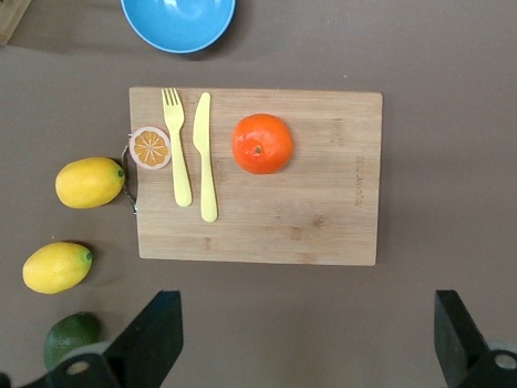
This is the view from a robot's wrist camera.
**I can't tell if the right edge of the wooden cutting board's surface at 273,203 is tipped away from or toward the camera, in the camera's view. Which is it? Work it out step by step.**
Normal (right, down, forward): x=-0.17, y=0.30, z=-0.94
Result: toward

